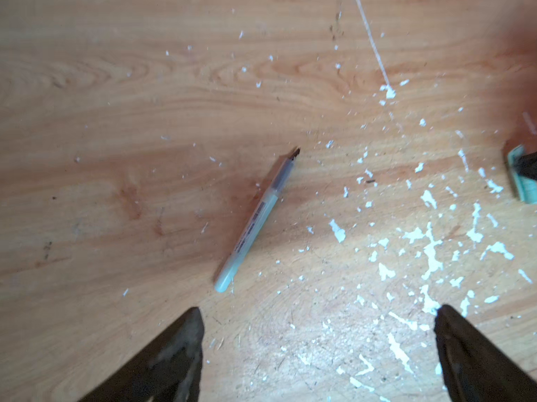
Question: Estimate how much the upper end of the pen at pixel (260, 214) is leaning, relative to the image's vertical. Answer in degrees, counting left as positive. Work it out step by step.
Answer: Ends: upper (298, 147); lower (217, 291)
Result: -29

